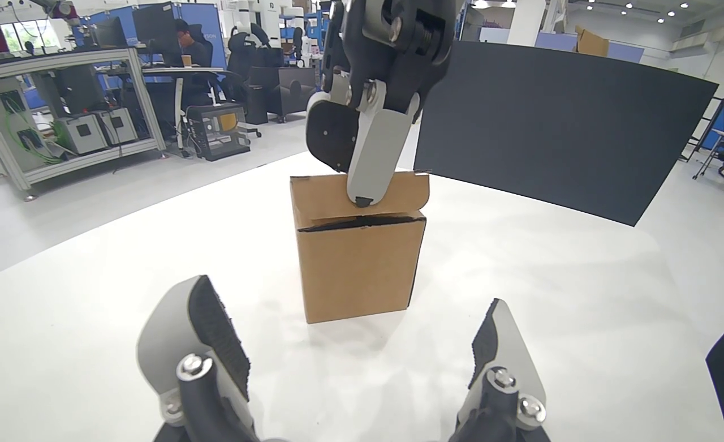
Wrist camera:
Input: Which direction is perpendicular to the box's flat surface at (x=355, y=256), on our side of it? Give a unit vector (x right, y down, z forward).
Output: x=0.23, y=0.37, z=-0.90
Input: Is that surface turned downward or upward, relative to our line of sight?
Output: Downward
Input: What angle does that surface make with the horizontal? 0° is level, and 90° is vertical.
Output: 84 deg
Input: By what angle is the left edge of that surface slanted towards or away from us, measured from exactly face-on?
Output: 14 deg towards us
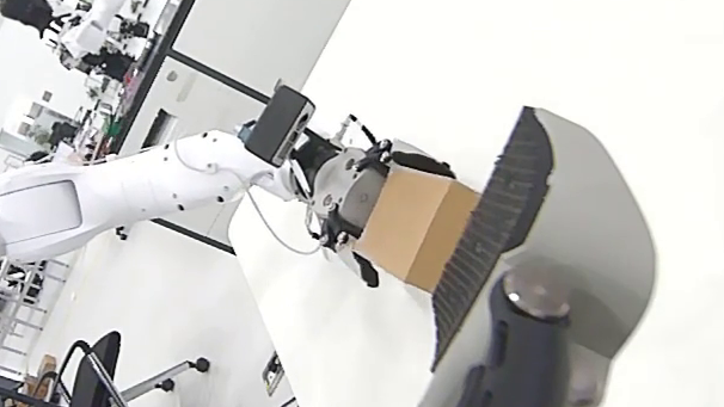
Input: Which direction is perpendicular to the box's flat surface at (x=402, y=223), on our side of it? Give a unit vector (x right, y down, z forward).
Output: x=-0.79, y=-0.40, z=-0.47
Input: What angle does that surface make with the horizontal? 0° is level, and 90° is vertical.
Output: 2 deg
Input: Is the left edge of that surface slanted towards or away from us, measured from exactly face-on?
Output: Away from us
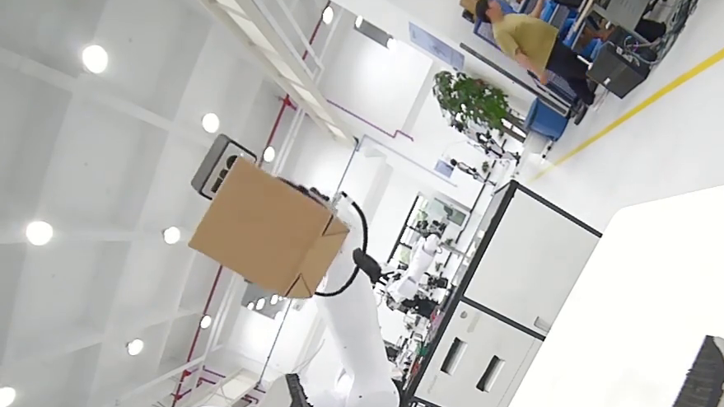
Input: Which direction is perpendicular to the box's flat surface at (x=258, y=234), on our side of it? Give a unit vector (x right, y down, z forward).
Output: x=-0.12, y=-0.16, z=-0.98
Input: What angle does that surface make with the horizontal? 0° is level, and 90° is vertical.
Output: 89 deg
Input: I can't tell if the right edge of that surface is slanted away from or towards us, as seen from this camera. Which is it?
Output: Towards us
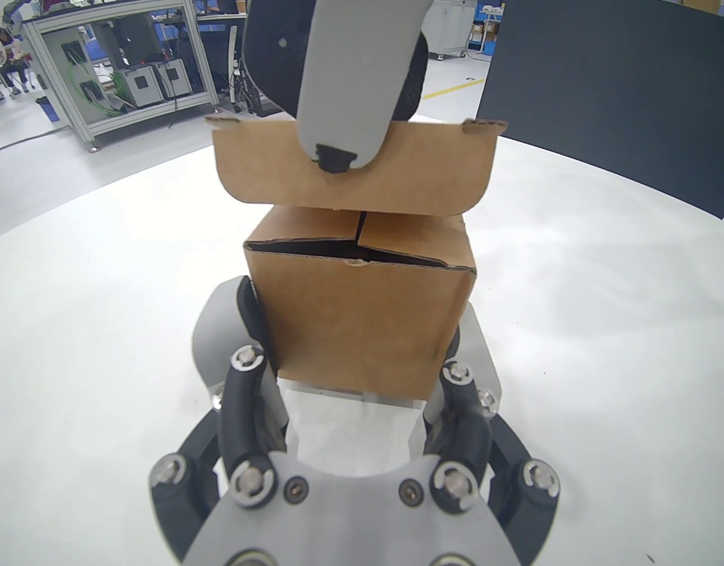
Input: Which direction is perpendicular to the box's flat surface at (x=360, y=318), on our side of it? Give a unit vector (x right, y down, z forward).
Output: x=-0.14, y=0.55, z=-0.82
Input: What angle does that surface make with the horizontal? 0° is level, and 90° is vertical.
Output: 78 deg
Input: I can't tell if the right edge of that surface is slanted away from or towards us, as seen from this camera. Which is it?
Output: Towards us
